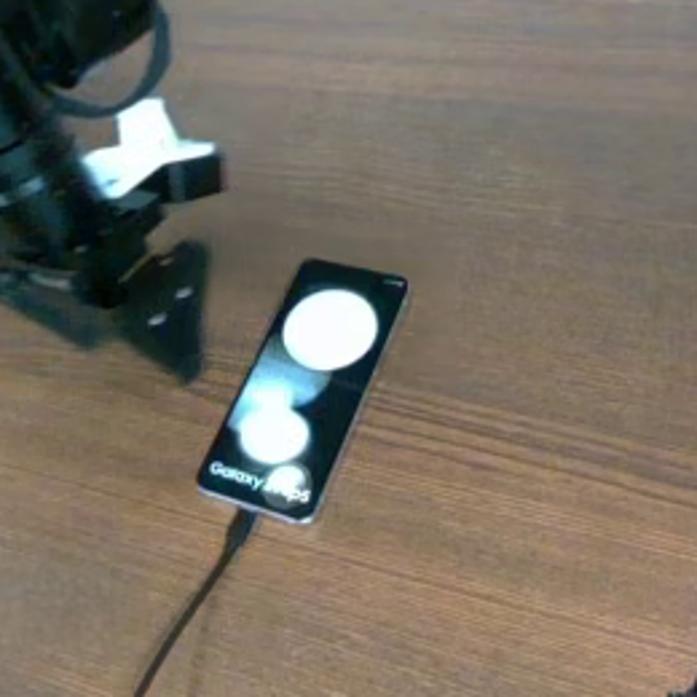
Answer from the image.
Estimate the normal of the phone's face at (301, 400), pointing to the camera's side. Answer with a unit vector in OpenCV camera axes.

(-0.13, -0.55, -0.83)

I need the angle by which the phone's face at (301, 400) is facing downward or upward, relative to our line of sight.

30° up

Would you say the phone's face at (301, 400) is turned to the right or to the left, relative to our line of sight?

left

